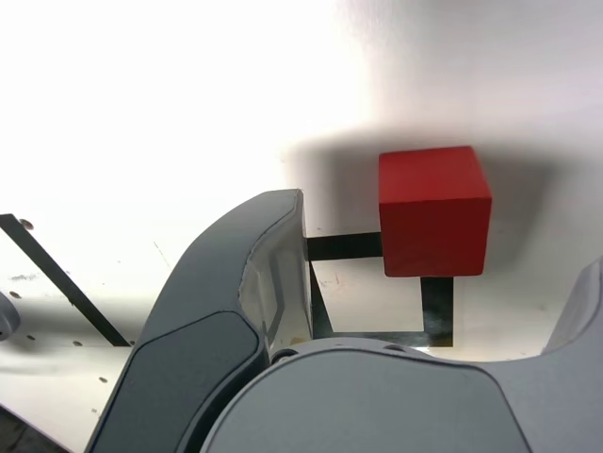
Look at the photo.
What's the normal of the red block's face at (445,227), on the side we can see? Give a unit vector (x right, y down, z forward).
(-0.19, 0.62, -0.76)
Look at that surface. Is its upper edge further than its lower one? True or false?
False
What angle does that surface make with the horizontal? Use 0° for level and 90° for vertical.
1 degree
